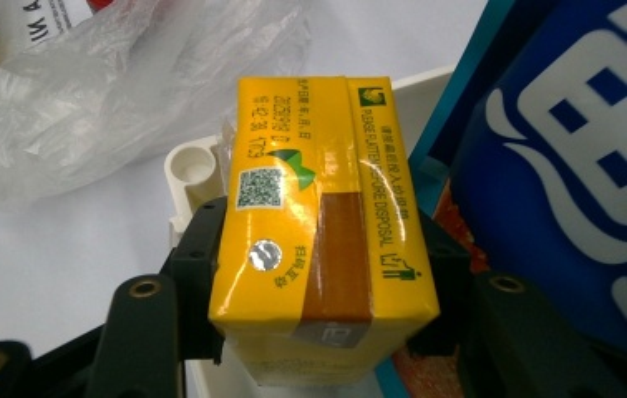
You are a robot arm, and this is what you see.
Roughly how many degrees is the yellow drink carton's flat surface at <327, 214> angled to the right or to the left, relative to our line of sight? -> To the right by 8 degrees
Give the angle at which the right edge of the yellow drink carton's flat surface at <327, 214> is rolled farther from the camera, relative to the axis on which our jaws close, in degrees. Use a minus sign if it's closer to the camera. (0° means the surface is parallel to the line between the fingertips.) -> -1
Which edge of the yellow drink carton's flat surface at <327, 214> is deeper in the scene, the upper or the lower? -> The upper edge
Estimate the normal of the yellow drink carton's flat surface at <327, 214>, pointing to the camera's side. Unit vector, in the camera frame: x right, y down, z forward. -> [0.09, -0.43, -0.90]
